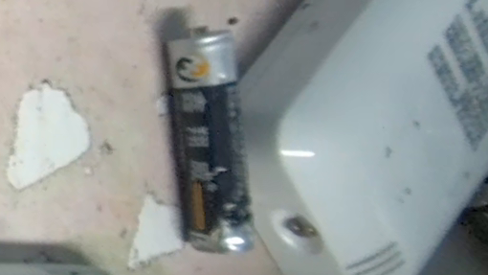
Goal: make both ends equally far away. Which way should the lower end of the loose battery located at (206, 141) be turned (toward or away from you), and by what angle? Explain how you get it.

Ends: lower (217, 253); upper (195, 31)
Axis, upper to lower (right, down, forward): x=0.08, y=0.98, z=0.18
Result: Turn it 10° toward me.

